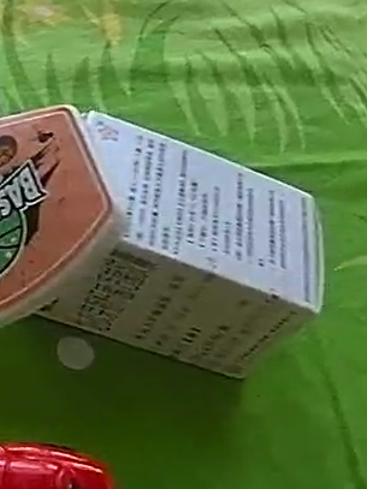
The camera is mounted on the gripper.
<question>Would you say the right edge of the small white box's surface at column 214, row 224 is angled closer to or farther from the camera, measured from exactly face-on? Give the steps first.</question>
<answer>Normal (right, down, forward): (0.41, -0.55, -0.73)
Result: farther</answer>
